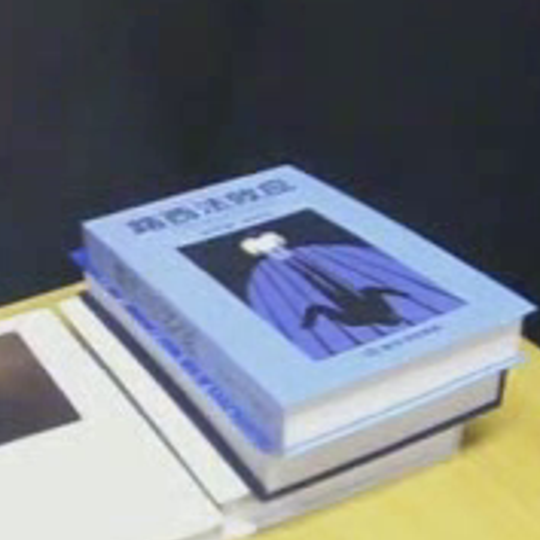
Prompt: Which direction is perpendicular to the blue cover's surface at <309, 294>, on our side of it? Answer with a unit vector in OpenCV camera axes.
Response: x=-0.05, y=-0.87, z=-0.49

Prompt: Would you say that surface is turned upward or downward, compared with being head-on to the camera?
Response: up

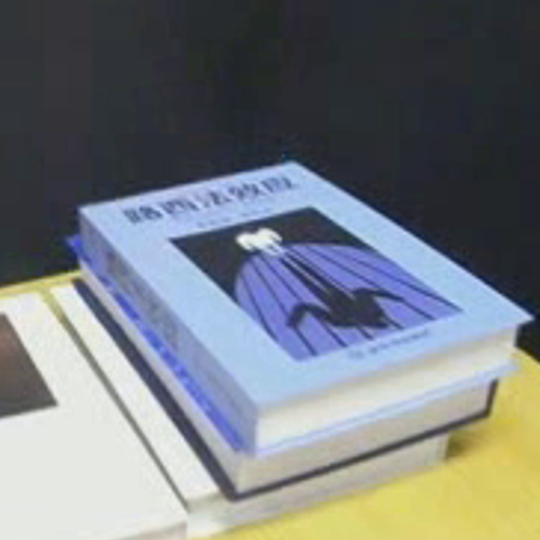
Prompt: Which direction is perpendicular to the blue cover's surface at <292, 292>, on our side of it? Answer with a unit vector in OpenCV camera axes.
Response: x=0.00, y=-0.87, z=-0.49

